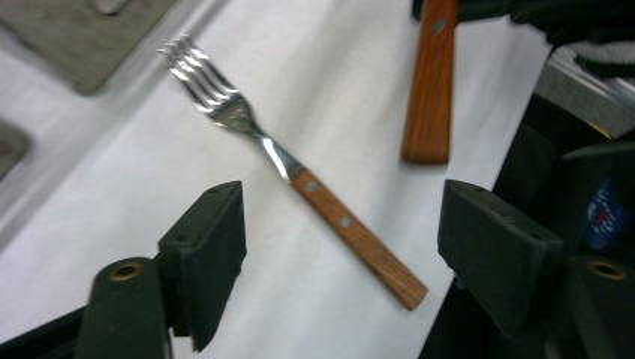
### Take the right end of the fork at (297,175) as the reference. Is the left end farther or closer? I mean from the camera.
farther

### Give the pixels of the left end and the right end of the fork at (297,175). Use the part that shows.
(165,44) and (422,300)

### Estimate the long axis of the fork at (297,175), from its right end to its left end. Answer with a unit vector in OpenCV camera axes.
(-0.70, -0.70, 0.15)

